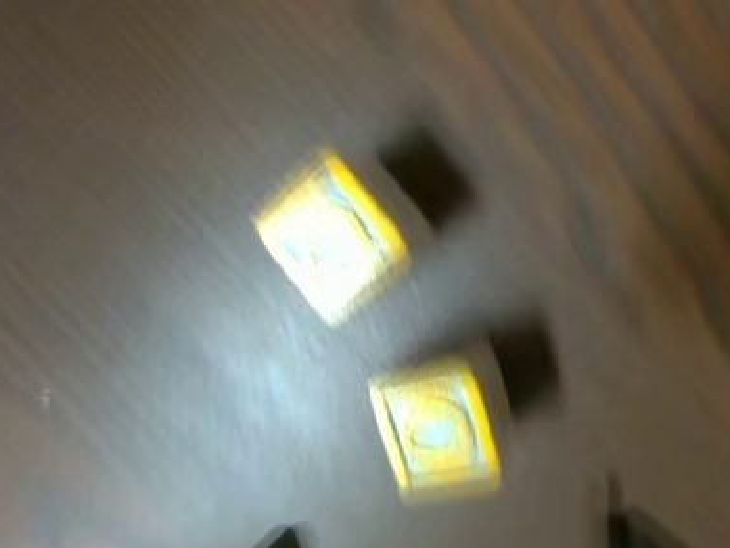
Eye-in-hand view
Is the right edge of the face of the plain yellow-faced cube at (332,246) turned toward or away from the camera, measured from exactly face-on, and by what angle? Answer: Toward by 22 degrees
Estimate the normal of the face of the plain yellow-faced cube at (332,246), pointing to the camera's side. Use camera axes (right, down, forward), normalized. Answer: [-0.33, 0.14, -0.93]
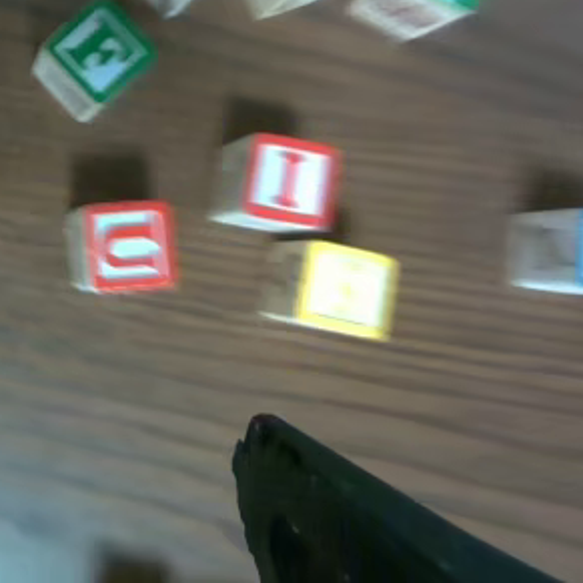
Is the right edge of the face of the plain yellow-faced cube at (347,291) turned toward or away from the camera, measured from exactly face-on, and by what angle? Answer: Away by 32 degrees
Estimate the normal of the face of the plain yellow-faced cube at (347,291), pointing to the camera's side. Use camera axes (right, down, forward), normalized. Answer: [0.48, 0.04, -0.88]
